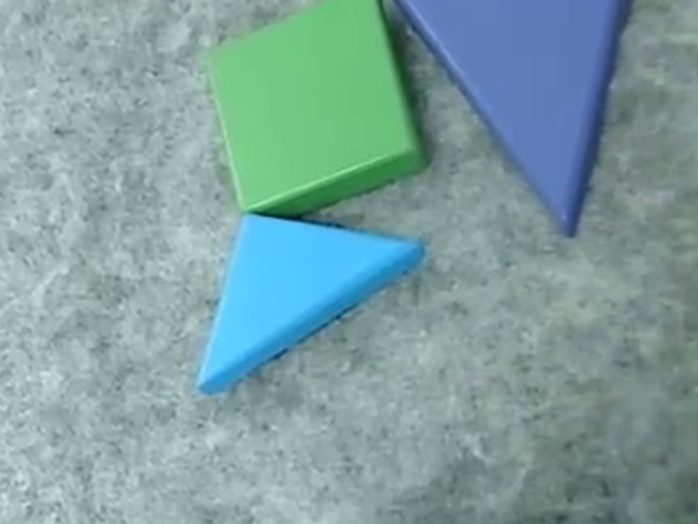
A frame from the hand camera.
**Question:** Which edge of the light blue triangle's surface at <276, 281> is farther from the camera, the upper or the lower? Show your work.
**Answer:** Normal (right, down, forward): [-0.28, -0.39, -0.88]
Result: The upper edge.

